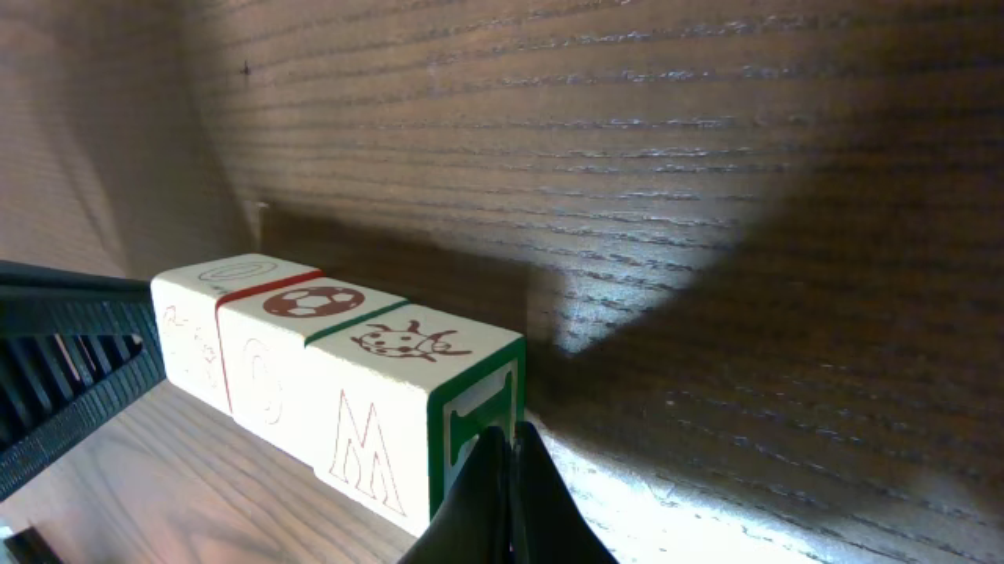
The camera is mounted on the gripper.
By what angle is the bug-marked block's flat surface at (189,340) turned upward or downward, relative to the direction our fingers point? up by 11°
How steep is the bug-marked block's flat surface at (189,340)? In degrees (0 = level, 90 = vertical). 2°
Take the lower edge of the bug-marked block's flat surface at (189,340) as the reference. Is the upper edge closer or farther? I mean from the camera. closer
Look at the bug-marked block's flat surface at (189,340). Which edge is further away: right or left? left
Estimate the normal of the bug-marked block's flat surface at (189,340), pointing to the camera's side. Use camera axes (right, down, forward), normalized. x=-0.54, y=0.20, z=-0.82
